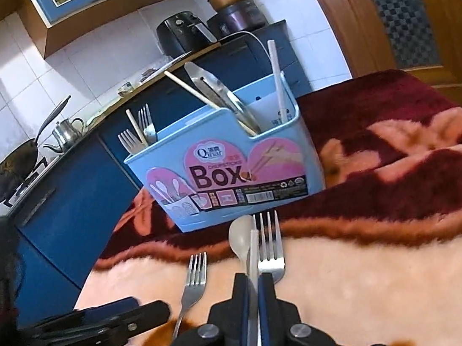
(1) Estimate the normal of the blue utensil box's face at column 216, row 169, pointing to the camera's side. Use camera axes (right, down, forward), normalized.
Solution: x=-0.23, y=0.54, z=-0.81
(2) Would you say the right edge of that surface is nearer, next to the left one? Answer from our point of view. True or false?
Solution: true
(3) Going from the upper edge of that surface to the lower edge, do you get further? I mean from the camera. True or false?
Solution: true
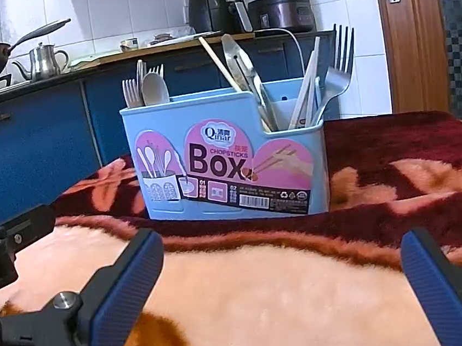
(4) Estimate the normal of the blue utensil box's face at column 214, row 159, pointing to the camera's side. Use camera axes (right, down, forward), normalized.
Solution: x=-0.33, y=0.37, z=-0.87
